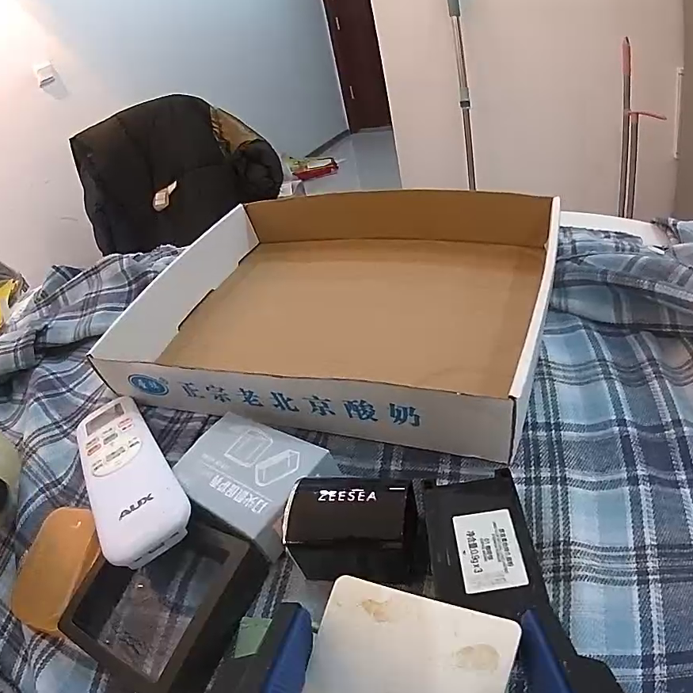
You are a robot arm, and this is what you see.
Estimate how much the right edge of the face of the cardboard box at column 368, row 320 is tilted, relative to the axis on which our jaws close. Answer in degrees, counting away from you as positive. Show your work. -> Normal (right, down, forward): x=-0.23, y=-0.75, z=-0.63
Line between the fingertips: x=0.99, y=-0.02, z=-0.13
Result: -8
